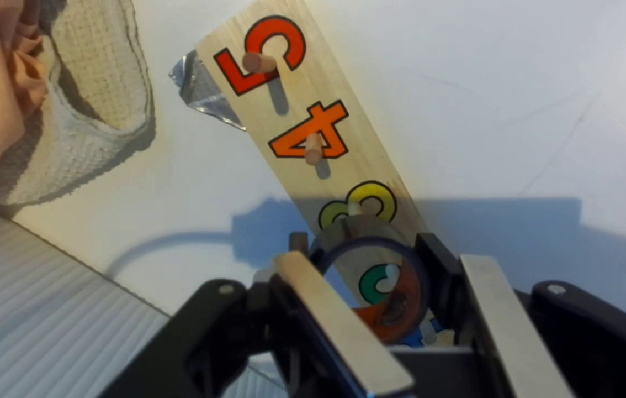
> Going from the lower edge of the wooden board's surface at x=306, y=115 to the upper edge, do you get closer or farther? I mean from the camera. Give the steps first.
Normal (right, down, forward): x=-0.02, y=0.35, z=-0.94
Result: closer
